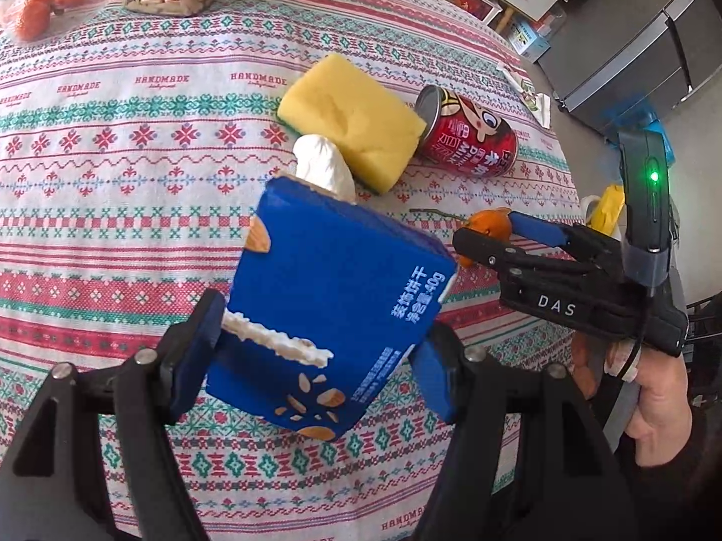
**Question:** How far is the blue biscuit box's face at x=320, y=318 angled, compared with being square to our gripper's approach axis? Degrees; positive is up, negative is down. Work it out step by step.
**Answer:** Normal (right, down, forward): x=0.03, y=0.38, z=-0.92
Fingers: x=-0.17, y=-0.43, z=0.89
Result: 3

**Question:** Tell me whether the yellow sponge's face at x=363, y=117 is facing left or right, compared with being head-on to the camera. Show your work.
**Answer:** Normal (right, down, forward): x=0.41, y=-0.07, z=-0.91
Result: right

